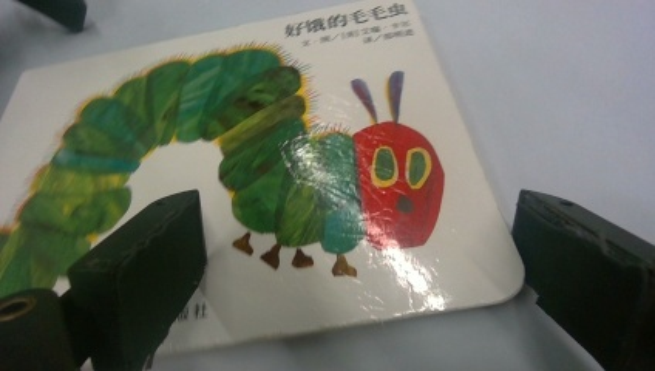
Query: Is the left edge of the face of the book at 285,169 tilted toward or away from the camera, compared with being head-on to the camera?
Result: Away.
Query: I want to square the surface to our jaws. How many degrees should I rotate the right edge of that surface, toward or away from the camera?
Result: Turn it away from the camera by 9 degrees.
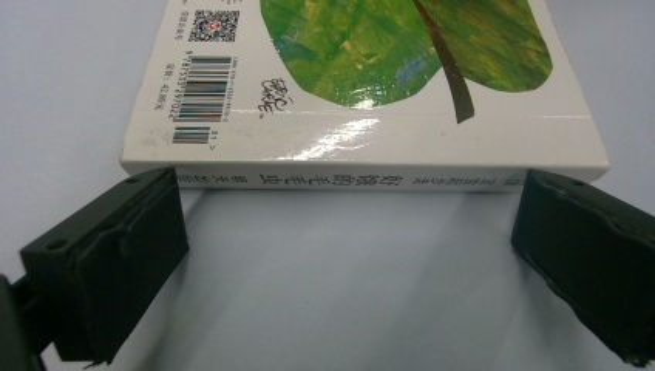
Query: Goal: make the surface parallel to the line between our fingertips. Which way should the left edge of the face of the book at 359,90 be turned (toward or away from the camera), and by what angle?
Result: Turn it away from the camera by 1 degree.
